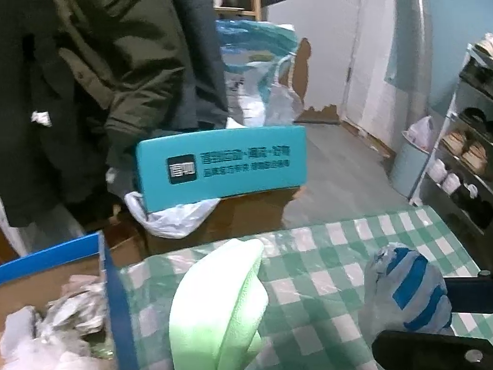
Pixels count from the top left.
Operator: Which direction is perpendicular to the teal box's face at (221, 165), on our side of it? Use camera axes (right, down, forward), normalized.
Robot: (0.43, 0.22, -0.87)
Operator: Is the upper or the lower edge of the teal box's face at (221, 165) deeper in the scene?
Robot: lower
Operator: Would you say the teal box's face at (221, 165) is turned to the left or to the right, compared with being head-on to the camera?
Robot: right
